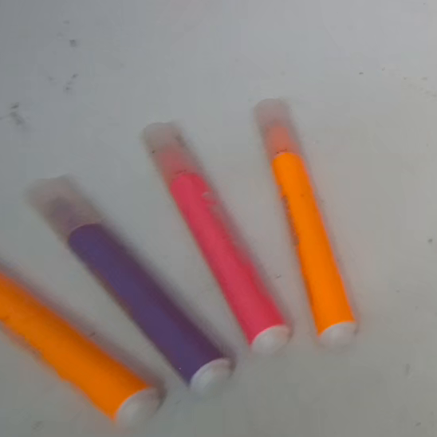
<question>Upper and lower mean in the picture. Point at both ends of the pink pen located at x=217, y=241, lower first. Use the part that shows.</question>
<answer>x=278, y=349 and x=152, y=124</answer>
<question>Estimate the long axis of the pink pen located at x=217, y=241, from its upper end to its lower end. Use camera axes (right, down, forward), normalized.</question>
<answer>[0.36, 0.68, -0.64]</answer>
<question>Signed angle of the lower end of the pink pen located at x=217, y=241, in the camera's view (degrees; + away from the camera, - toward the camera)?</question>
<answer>-40</answer>
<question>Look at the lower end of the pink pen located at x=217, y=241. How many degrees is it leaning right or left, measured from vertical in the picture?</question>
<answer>29 deg right</answer>
